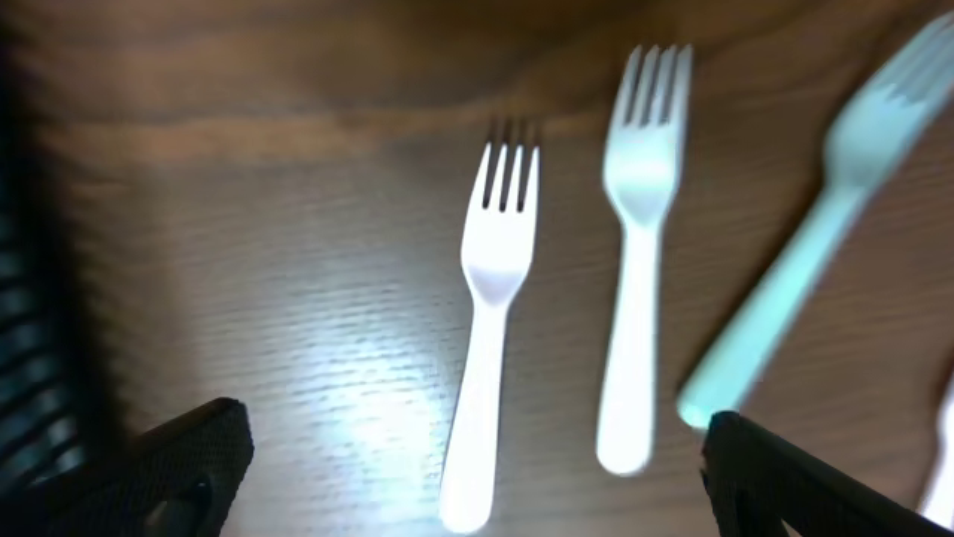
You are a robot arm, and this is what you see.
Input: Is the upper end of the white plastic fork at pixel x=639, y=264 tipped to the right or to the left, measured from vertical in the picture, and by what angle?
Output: To the right by 4 degrees.
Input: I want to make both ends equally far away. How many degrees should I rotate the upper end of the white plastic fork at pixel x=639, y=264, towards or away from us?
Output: Turn it away from us by 17 degrees.
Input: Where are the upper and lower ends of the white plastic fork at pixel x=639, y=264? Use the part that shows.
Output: x=655, y=47 and x=621, y=475
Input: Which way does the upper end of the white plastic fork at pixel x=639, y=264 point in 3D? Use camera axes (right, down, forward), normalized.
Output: [-0.01, -0.96, -0.27]
